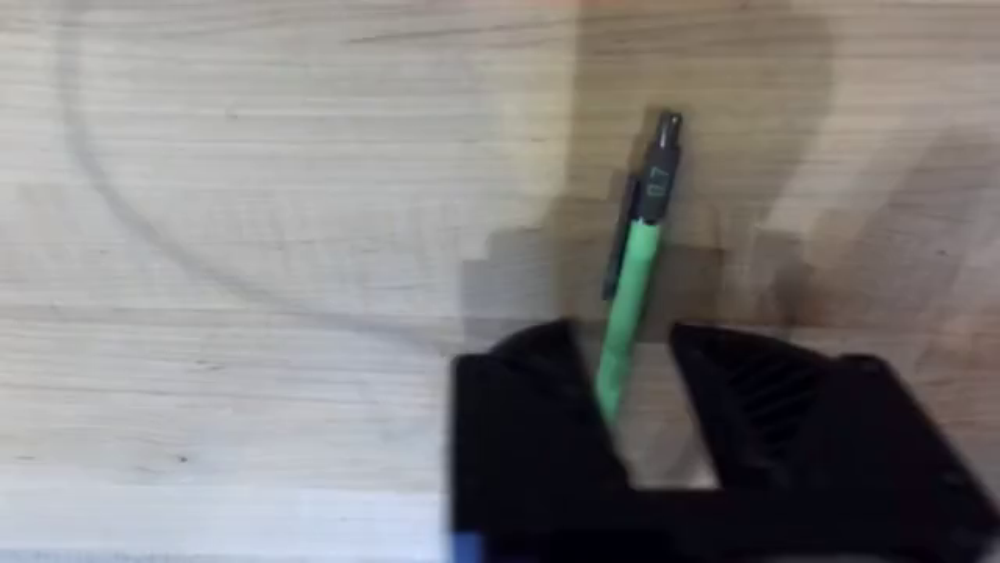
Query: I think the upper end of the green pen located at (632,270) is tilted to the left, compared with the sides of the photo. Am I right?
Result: no
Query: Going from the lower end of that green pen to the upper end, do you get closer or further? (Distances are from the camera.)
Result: closer
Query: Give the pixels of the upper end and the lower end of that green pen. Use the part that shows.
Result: (664,111) and (600,423)
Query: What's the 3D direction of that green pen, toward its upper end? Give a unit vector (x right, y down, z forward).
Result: x=0.07, y=-0.88, z=-0.48
